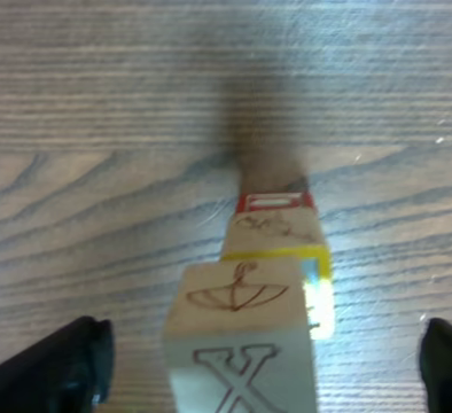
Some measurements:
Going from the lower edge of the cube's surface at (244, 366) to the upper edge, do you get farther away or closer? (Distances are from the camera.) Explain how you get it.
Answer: Normal (right, down, forward): [-0.11, 0.30, -0.95]
Result: Closer
